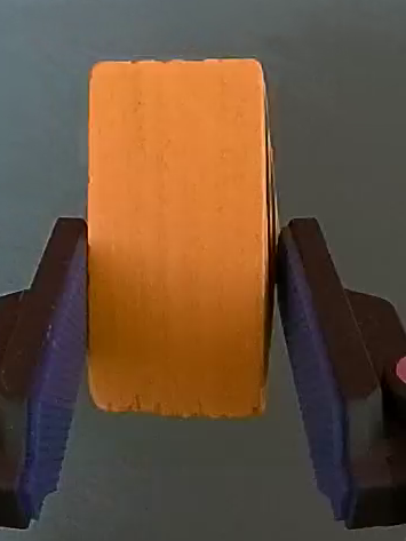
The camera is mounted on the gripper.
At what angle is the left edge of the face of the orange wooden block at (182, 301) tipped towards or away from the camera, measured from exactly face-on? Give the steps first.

Normal (right, down, forward): x=-0.08, y=0.18, z=-0.98
Result: 6° away from the camera.

